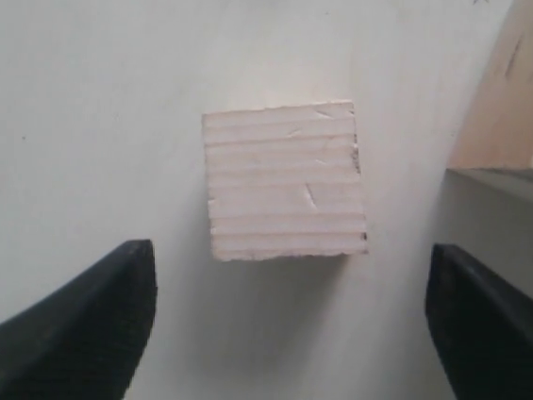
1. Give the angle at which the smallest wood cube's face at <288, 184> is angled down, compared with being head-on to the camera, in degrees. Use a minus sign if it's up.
0
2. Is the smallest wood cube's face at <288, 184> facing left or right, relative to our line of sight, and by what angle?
Left by 6 degrees.
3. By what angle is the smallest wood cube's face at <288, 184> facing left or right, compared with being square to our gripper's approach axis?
Left by 6 degrees.
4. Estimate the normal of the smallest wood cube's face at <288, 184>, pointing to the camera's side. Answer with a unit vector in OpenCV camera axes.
(-0.15, 0.03, -0.99)
